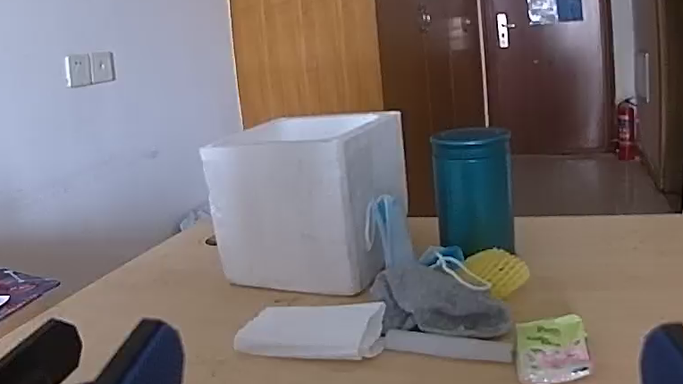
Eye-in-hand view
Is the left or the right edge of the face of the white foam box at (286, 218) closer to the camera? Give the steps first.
Normal (right, down, forward): [-0.41, 0.29, -0.86]
Result: The right edge.

